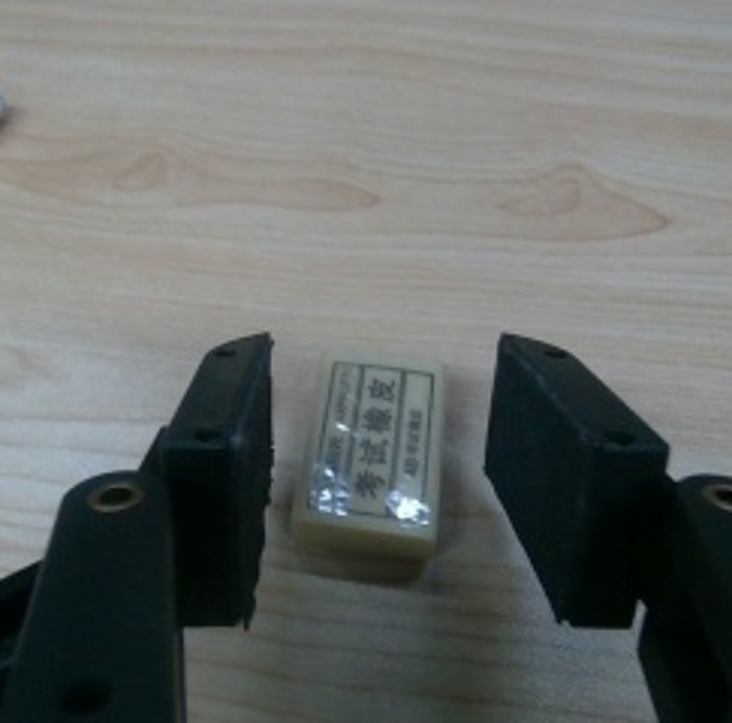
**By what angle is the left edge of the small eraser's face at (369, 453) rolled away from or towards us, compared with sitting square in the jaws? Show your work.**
Normal (right, down, forward): [0.03, -0.55, -0.84]
Line between the fingertips: [1.00, 0.01, 0.08]
Result: Away by 2 degrees.

